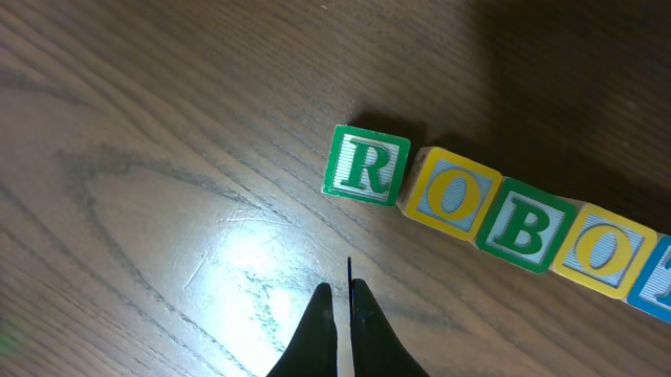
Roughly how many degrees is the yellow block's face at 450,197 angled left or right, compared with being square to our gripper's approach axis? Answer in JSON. {"direction": "left", "degrees": 6}
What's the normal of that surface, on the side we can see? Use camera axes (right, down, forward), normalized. x=-0.09, y=0.09, z=-0.99
